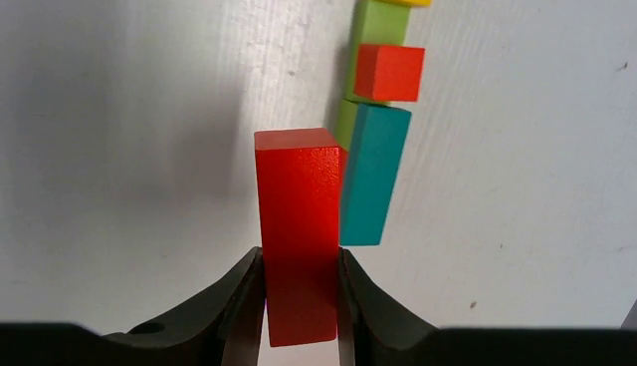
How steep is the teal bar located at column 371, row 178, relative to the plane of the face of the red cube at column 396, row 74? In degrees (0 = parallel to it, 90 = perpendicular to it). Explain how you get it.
Ends: upper column 388, row 107; lower column 355, row 248
Axis, lower to upper (right, down, forward): (0.18, -0.94, -0.27)
Other normal: (0.29, 0.31, -0.91)
Result: 1°
